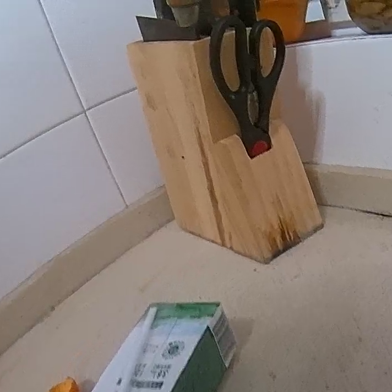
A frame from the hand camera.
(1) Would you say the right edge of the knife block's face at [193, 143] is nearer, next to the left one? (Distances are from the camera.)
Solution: Yep
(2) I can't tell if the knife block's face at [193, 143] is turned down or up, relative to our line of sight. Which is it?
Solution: Down
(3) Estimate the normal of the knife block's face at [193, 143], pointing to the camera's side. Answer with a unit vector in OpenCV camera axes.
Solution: x=-0.80, y=0.44, z=-0.41
